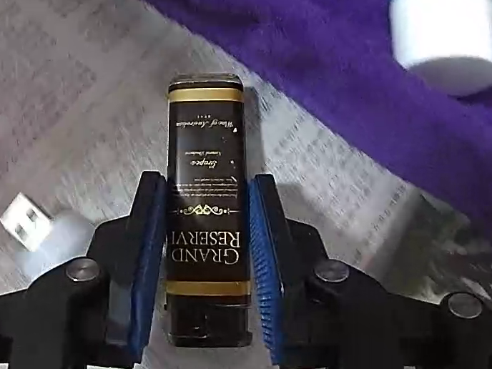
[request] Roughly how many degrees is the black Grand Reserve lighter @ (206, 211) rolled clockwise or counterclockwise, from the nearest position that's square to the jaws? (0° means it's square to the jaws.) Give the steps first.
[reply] Ends: upper (205, 74); lower (207, 347)
Axis, lower to upper (right, down, forward): (-0.03, -0.99, 0.15)
Fingers: (-0.08, -0.49, 0.87)
Result: 1° counterclockwise
